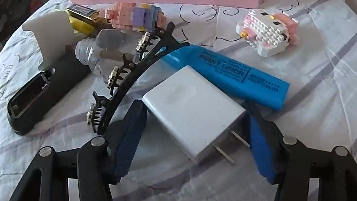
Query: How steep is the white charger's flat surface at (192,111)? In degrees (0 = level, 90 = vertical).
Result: 2 degrees
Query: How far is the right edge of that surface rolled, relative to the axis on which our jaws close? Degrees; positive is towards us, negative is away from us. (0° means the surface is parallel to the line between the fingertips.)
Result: 4
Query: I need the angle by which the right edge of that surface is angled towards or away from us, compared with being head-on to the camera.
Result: Towards by 4 degrees
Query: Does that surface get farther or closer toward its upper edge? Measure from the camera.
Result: Farther
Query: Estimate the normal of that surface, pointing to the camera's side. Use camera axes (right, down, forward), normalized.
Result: (-0.12, -0.52, -0.84)
